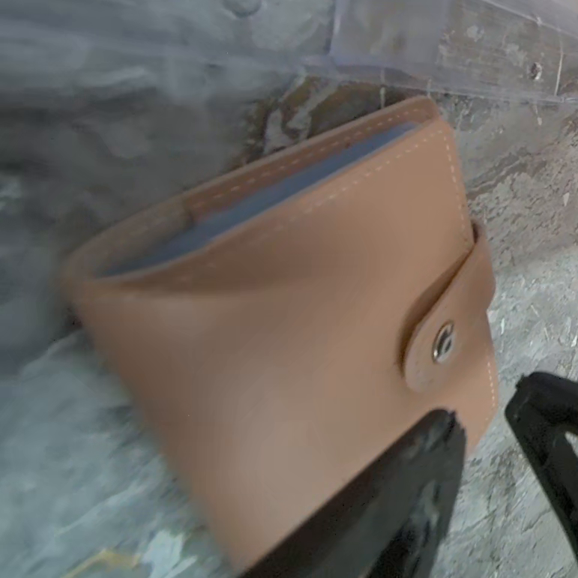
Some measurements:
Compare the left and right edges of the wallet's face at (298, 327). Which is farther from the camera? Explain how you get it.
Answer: Normal (right, down, forward): x=0.57, y=0.33, z=-0.75
Result: Right.
